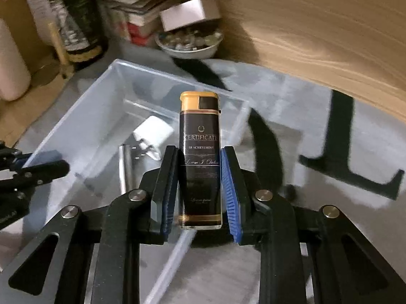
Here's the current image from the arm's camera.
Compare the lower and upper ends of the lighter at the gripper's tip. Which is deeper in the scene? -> upper
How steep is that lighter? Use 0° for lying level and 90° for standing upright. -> 19°
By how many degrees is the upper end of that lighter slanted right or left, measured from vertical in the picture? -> 0°
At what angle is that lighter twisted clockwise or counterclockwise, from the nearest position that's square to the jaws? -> 1° clockwise
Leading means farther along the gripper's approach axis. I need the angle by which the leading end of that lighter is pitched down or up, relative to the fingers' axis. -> 52° up
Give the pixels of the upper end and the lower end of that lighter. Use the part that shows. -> (201,90) and (200,229)
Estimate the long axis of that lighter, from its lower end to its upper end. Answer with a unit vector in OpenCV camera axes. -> [0.00, -0.99, 0.17]
